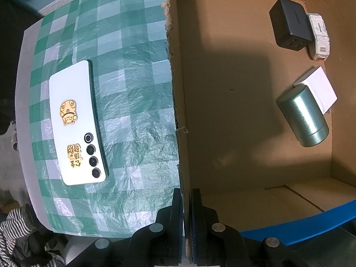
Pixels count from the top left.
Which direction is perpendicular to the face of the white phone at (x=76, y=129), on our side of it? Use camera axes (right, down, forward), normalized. x=-0.04, y=0.04, z=-1.00
